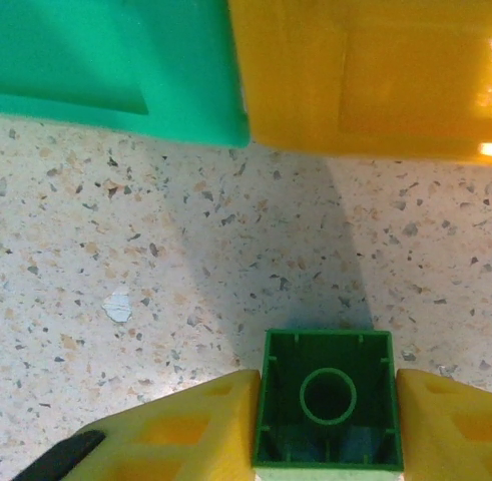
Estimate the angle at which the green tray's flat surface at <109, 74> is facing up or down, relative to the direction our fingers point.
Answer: 24° down
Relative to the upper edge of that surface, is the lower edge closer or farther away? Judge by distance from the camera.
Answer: Farther away
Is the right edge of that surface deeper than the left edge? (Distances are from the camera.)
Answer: No
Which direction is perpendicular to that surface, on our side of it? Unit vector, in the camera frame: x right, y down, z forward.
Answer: [-0.27, 0.75, -0.60]
